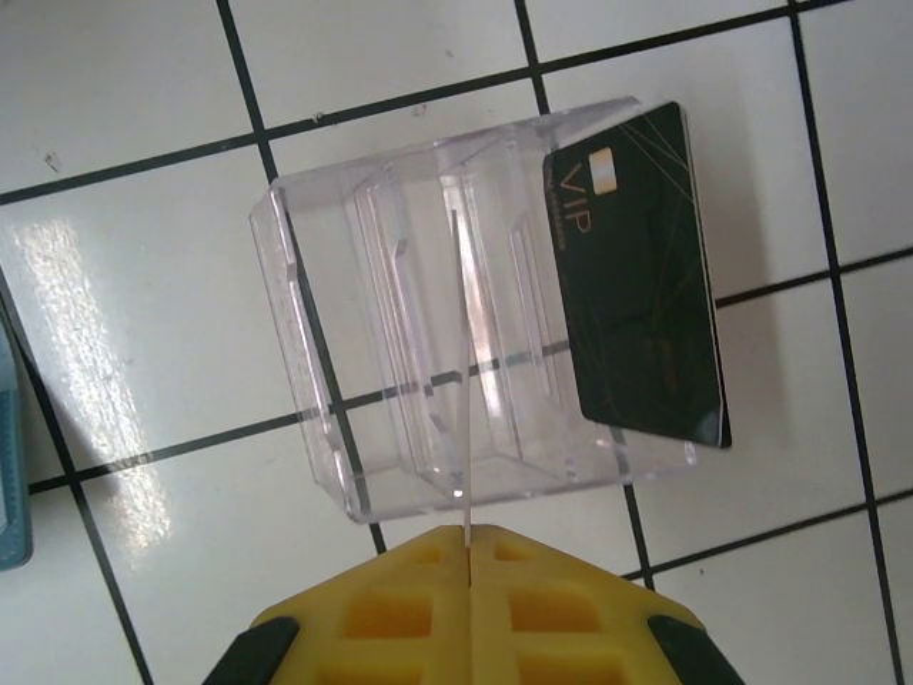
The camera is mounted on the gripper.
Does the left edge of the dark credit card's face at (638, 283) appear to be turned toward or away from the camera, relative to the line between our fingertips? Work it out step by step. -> Normal (right, down, forward): x=-0.90, y=0.22, z=-0.38
Line between the fingertips: x=1.00, y=-0.02, z=-0.01
Result: Away
